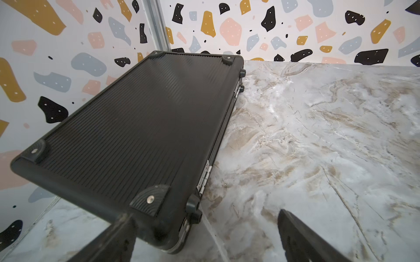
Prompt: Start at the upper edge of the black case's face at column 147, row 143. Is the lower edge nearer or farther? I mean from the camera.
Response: Nearer.

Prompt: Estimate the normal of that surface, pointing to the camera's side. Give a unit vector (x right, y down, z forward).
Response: x=-0.05, y=-0.67, z=-0.74

